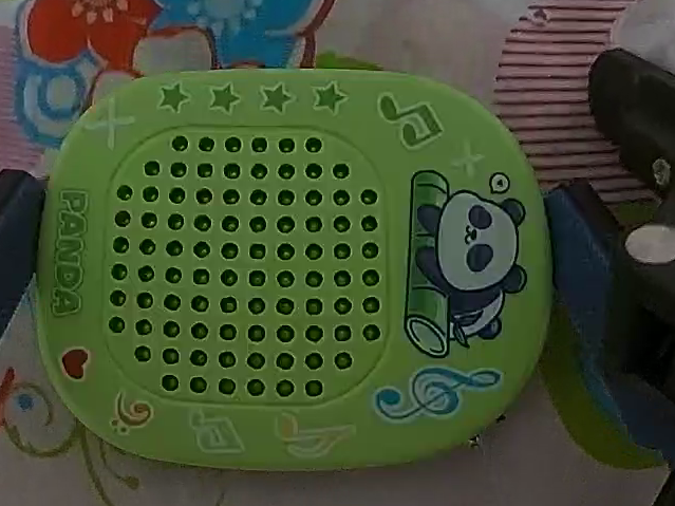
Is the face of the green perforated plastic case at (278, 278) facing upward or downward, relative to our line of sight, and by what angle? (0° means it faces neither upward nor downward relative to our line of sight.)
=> 4° up
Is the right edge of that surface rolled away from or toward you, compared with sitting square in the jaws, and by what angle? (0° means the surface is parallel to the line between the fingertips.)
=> 2° toward
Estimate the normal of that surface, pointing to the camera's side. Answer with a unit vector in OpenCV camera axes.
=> [0.05, -0.11, -0.99]
